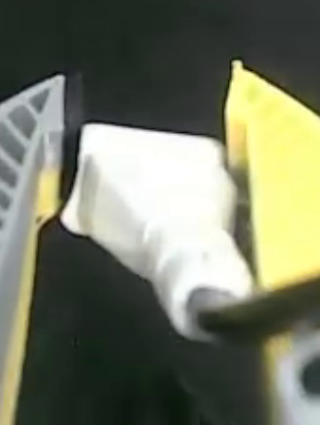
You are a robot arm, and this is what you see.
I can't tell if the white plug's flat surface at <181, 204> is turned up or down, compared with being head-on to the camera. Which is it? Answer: up
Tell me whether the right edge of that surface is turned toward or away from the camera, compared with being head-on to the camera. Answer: away
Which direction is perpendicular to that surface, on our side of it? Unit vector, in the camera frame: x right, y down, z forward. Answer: x=0.13, y=-0.81, z=-0.56
